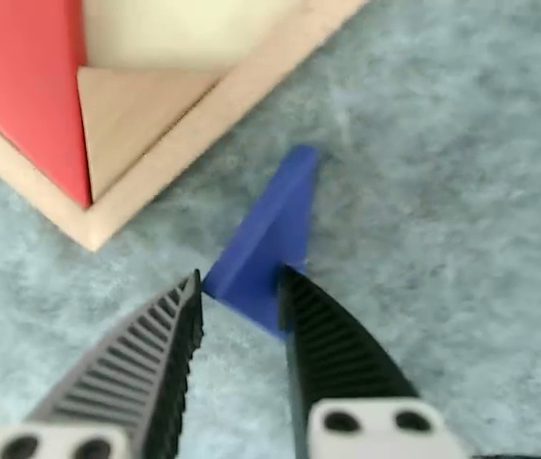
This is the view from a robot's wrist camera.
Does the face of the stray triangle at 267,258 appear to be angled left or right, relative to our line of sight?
right
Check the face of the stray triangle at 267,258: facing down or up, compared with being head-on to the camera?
down
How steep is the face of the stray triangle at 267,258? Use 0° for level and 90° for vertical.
35°
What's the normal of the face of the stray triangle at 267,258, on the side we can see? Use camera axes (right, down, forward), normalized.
x=0.62, y=0.36, z=-0.70
